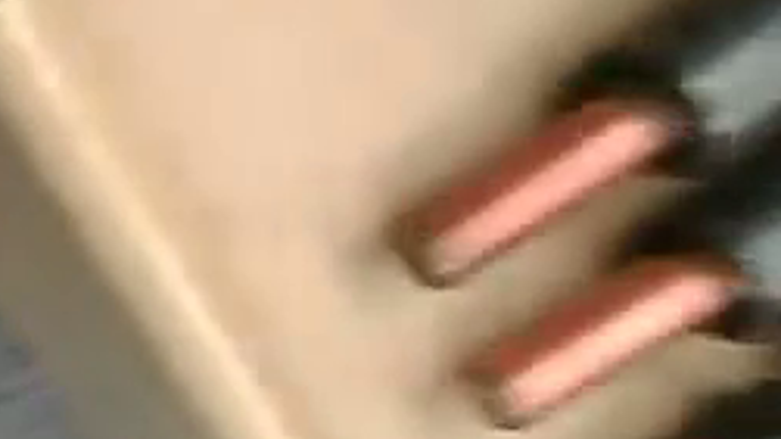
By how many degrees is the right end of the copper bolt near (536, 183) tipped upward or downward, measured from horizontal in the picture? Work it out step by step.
Ends: right (675, 98); left (408, 261)
Result: up by 31°

